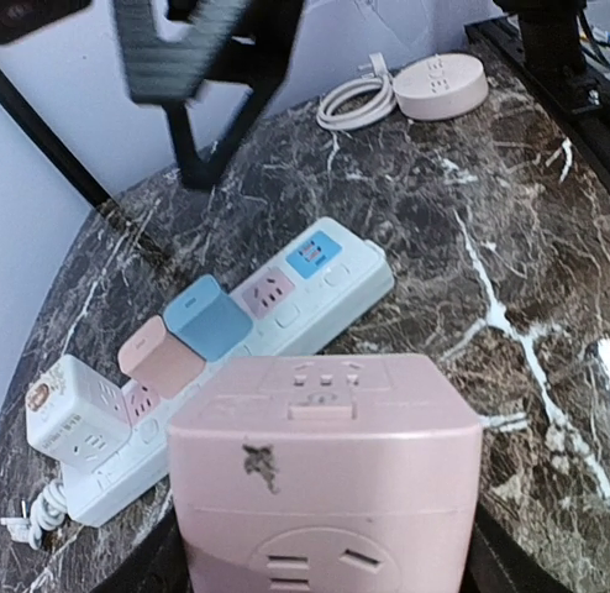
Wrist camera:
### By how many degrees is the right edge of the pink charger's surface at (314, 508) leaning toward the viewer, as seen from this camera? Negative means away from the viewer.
5

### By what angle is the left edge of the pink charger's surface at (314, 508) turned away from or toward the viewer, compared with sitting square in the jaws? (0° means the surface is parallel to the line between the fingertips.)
away from the viewer by 3°

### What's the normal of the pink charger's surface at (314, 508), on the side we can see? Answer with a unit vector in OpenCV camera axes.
x=-0.10, y=0.03, z=-0.99

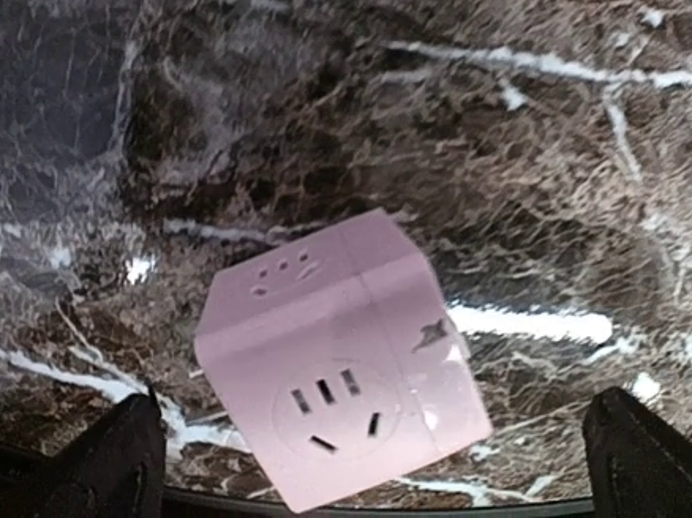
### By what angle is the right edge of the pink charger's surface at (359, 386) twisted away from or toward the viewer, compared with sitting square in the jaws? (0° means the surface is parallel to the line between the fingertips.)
away from the viewer by 10°

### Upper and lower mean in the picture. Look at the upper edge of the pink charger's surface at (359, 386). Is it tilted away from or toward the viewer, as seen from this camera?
toward the viewer

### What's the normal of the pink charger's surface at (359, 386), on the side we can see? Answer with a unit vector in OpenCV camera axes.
x=0.12, y=0.30, z=-0.95

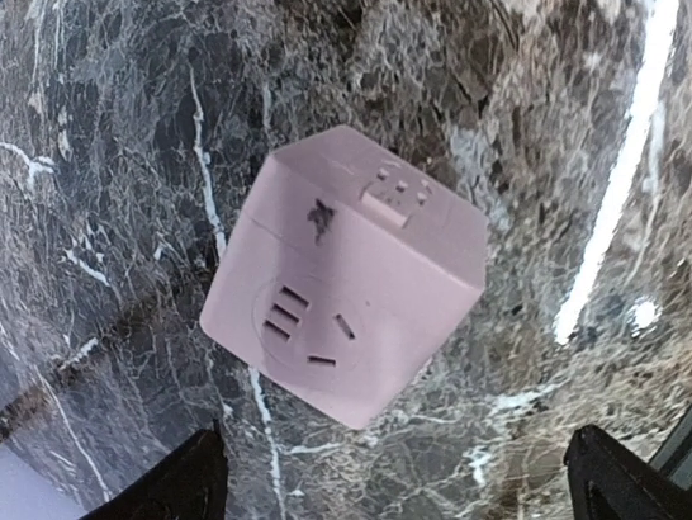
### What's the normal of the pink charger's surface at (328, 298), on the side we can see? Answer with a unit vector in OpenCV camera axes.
x=-0.30, y=0.40, z=-0.87

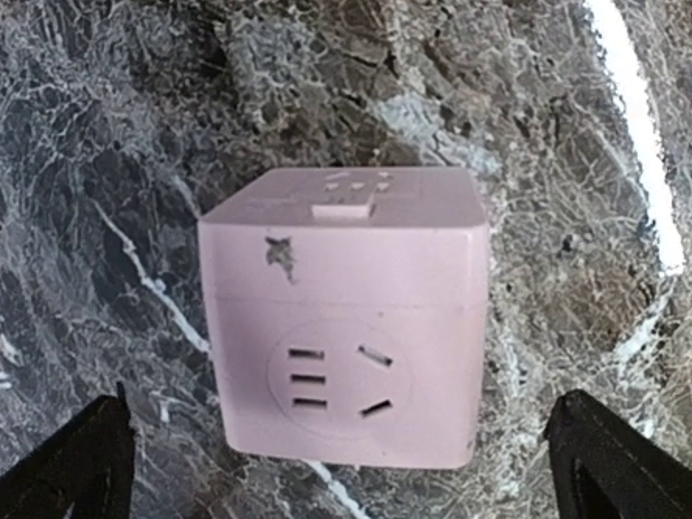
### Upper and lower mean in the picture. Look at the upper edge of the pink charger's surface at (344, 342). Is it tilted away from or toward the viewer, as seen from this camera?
toward the viewer

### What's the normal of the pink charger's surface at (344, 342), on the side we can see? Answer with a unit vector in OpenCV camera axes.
x=-0.15, y=0.35, z=-0.92

